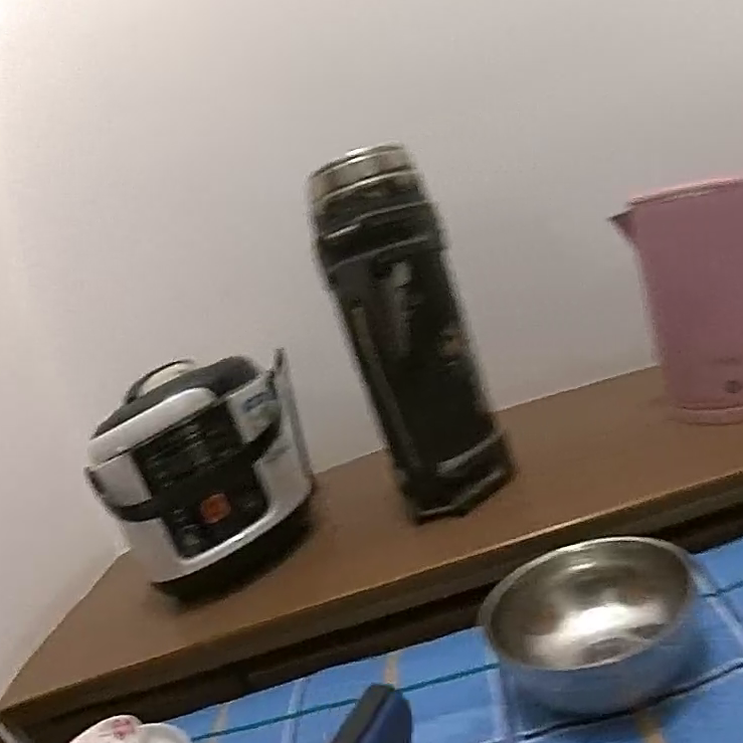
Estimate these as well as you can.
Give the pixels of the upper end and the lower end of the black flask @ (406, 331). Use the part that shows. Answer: (343, 155) and (476, 507)
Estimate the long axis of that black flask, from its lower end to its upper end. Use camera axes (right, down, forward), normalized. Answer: x=-0.39, y=-0.92, z=-0.10
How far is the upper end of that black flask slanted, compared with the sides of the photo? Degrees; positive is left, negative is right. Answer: 21
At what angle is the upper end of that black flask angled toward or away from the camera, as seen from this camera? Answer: 4 degrees toward.
